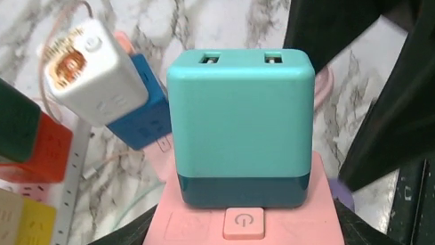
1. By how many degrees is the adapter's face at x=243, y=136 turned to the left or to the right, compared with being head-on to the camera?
3 degrees left
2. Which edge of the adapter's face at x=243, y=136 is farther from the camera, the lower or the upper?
lower
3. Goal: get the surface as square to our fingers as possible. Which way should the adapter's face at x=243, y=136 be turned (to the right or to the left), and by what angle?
turn it 1 degree left
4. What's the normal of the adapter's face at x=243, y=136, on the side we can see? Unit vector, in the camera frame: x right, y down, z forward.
[-0.11, 0.38, -0.92]
